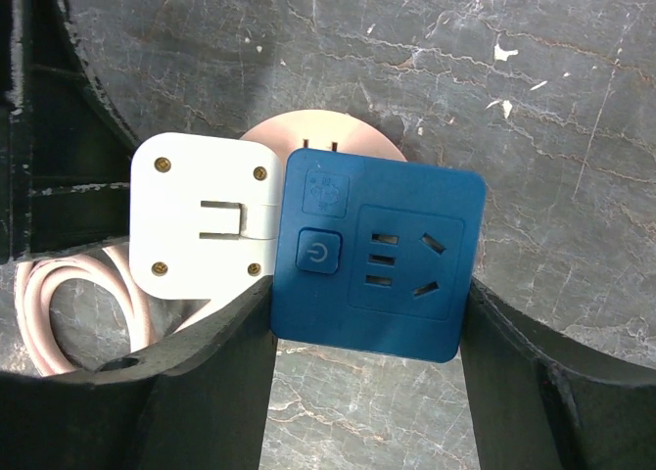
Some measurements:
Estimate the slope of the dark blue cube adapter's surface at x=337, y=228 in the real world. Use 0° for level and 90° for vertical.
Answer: 5°.
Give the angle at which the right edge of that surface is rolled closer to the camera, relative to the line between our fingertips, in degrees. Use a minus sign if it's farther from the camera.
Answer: 2
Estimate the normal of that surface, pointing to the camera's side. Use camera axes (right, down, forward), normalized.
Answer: [-0.15, 0.14, -0.98]
